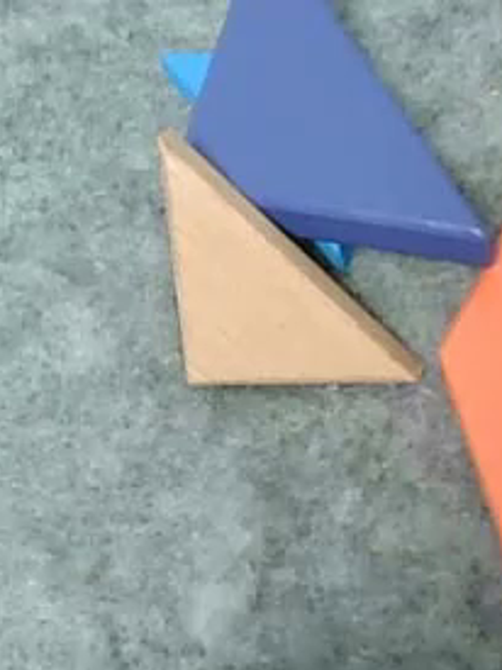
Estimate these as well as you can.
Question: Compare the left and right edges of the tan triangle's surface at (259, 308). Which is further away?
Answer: The left edge

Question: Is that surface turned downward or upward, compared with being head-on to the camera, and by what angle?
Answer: Upward by 3 degrees

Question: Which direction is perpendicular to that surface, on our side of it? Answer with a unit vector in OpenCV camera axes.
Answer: x=-0.19, y=-0.04, z=-0.98

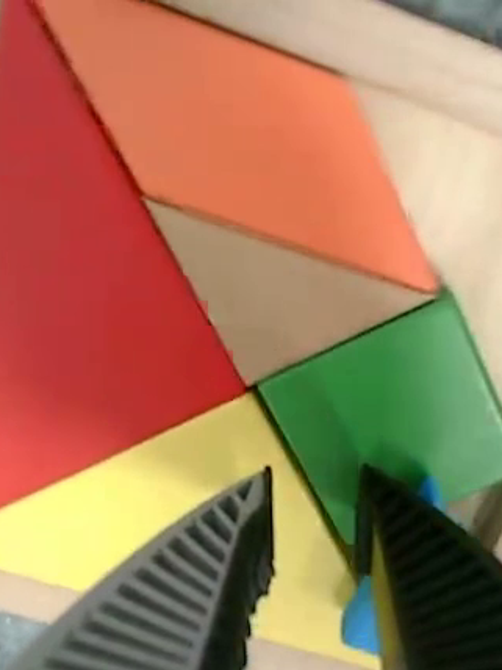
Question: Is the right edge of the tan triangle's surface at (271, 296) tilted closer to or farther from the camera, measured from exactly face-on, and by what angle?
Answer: Closer to the camera by 4 degrees

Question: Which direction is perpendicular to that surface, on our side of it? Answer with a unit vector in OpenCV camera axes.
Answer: x=-0.09, y=0.40, z=-0.91

